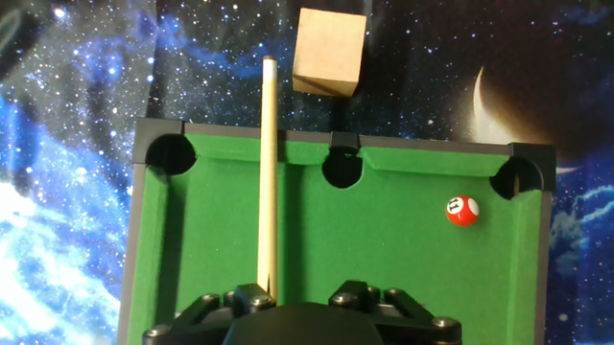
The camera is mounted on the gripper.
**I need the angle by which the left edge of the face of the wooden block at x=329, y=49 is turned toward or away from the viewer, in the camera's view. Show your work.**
Normal (right, down, forward): x=-0.01, y=-0.04, z=-1.00
Result: Toward the viewer by 3°.

